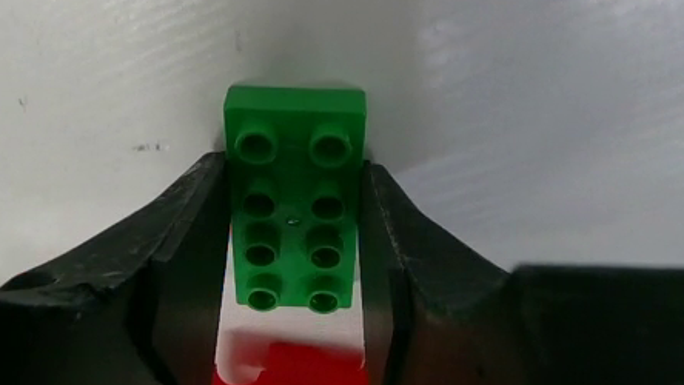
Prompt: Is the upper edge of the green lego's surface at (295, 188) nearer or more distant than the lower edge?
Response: nearer

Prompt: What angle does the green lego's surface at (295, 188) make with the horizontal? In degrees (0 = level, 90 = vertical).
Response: 1 deg

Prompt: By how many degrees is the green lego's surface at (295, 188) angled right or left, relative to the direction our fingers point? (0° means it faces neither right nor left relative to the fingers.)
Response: 1 deg left

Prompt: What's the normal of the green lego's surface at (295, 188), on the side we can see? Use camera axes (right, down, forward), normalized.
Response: x=0.01, y=0.61, z=-0.79

